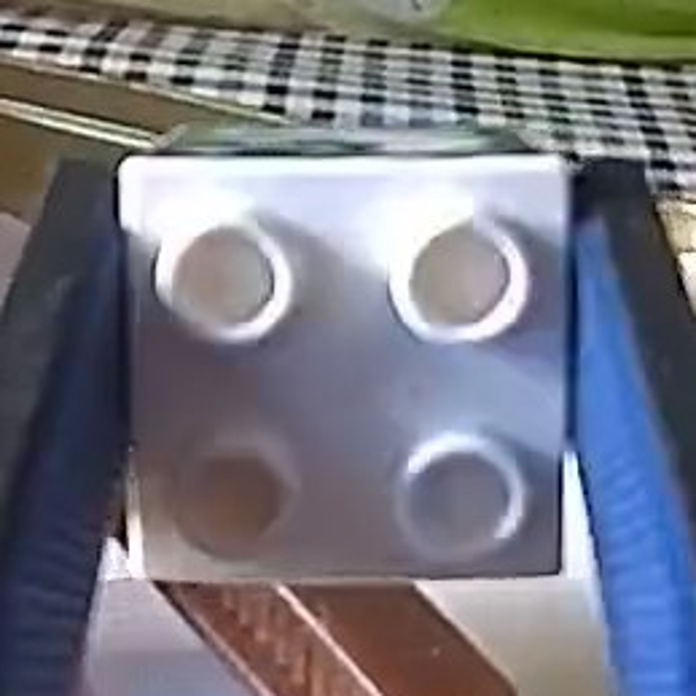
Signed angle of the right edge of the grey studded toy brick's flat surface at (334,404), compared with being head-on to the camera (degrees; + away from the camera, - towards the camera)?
-1
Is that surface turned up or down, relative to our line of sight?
down
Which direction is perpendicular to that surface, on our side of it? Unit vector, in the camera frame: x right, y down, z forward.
x=-0.01, y=0.31, z=-0.95
